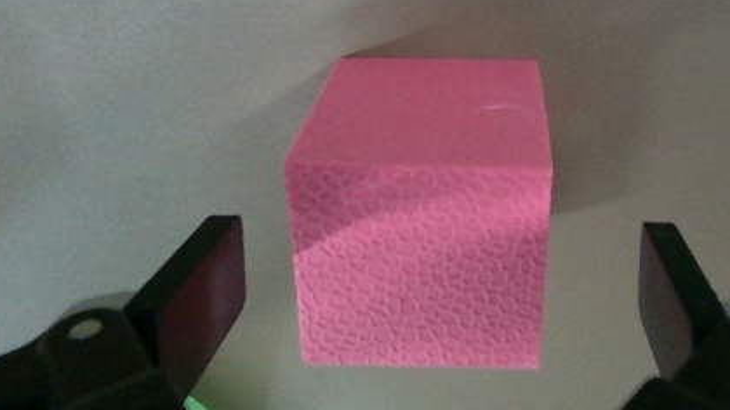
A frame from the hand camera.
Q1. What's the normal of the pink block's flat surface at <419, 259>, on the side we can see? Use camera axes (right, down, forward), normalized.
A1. (-0.15, 0.58, -0.80)

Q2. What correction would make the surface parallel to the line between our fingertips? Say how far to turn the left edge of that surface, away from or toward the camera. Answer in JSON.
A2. {"turn": "none", "degrees": 0}

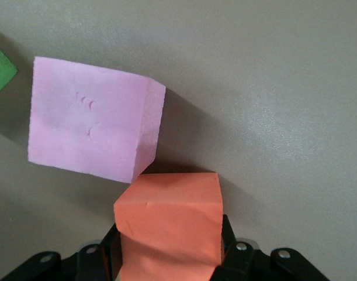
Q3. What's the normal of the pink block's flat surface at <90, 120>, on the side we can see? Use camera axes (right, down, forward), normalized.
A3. (-0.12, 0.12, -0.99)

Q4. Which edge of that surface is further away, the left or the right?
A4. The left edge

